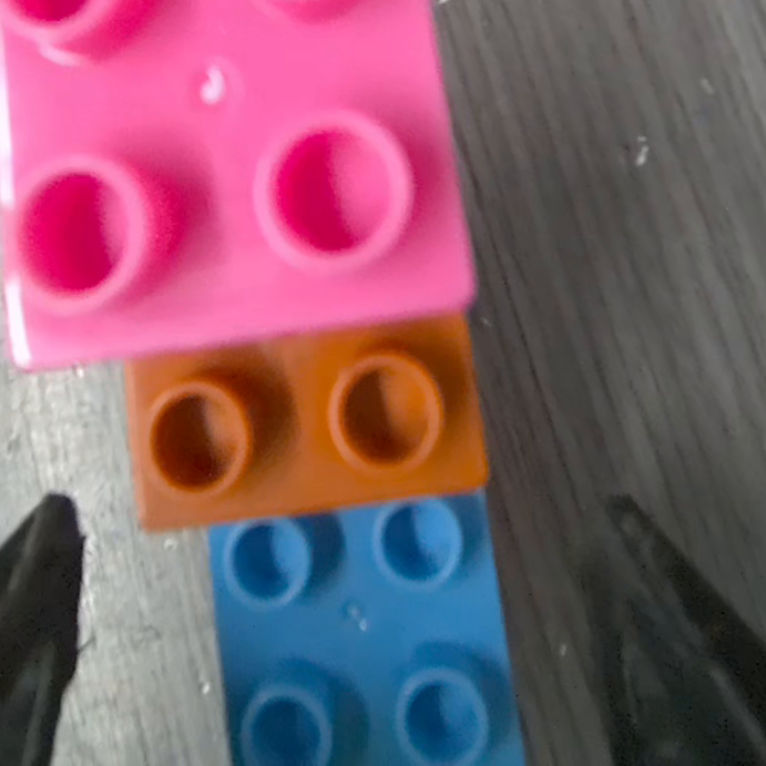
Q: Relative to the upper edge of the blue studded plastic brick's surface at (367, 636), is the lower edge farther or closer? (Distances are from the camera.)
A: Farther.
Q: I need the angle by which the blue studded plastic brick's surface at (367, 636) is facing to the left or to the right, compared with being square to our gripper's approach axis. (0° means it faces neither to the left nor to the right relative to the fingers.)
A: 3° to the left.
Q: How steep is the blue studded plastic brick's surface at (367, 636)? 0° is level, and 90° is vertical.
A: 7°.
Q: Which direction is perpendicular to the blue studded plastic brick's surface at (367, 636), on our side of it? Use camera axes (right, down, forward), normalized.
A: x=-0.03, y=0.28, z=-0.96
